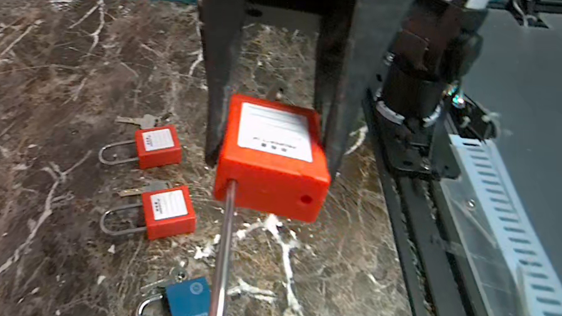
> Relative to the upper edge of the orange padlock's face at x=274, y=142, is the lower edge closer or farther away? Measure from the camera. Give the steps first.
Normal (right, down, forward): x=0.27, y=-0.74, z=-0.61
Result: closer
